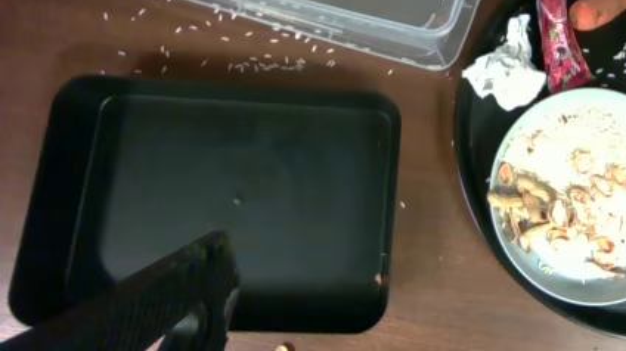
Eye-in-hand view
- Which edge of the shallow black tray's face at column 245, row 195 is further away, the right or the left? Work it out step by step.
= Normal (right, down, forward): x=-0.21, y=0.01, z=-0.98
Result: The left edge.
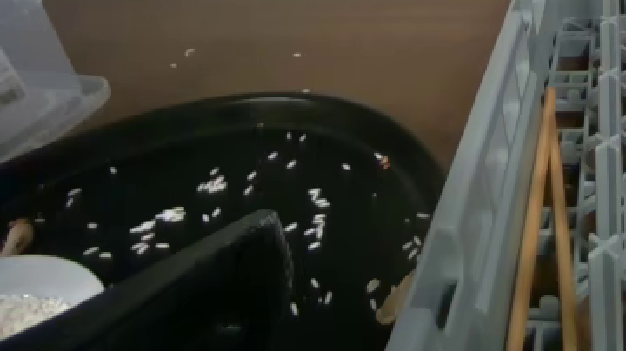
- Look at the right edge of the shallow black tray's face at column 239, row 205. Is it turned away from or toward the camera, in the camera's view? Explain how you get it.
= Normal (right, down, forward): x=-0.30, y=-0.73, z=-0.61
Result: Toward the camera.
